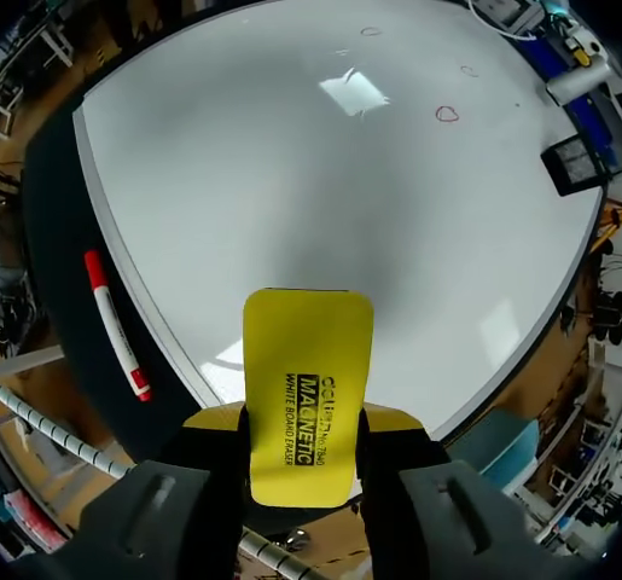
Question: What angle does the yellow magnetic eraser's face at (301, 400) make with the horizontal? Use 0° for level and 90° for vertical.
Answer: 4 deg

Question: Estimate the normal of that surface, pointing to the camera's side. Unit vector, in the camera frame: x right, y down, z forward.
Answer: [0.02, -0.01, -1.00]

